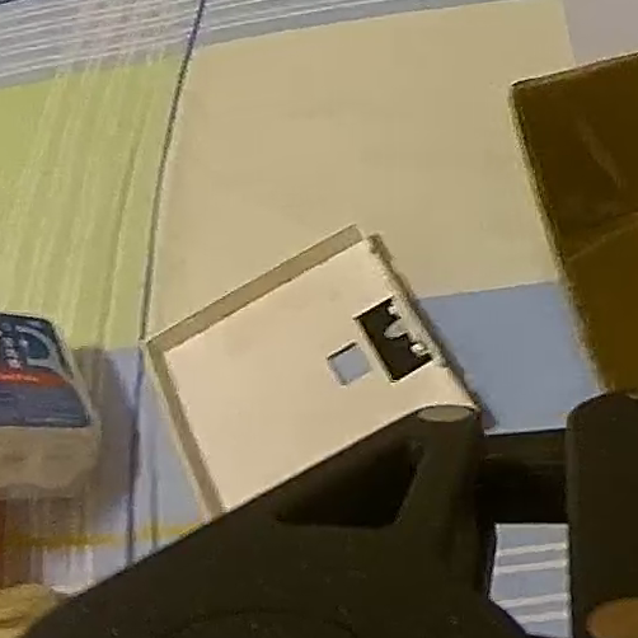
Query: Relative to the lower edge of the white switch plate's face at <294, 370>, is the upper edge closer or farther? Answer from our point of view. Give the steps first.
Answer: Normal (right, down, forward): (-0.33, -0.56, -0.76)
Result: Farther.
